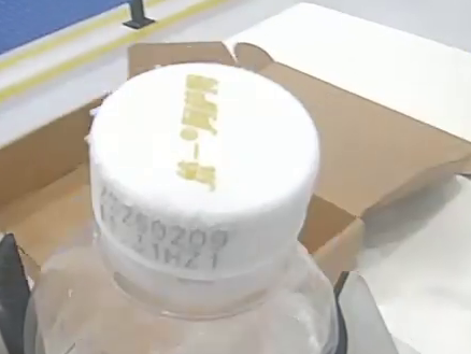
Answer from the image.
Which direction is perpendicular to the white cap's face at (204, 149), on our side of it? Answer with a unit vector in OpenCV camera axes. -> x=0.14, y=-0.69, z=-0.71
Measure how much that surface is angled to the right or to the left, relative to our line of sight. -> 8° right
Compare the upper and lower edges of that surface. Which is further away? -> upper
